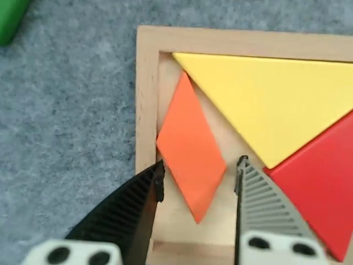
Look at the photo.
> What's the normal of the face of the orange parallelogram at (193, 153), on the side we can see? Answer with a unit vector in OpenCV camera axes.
x=0.07, y=0.28, z=-0.96
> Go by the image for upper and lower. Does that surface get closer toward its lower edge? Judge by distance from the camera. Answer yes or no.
no
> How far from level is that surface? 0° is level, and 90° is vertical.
5 degrees
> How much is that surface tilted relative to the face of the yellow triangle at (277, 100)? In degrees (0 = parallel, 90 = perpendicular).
5 degrees
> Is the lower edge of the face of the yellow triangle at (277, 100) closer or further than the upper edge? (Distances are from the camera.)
further
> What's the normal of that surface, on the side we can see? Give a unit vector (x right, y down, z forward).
x=-0.01, y=0.28, z=-0.96
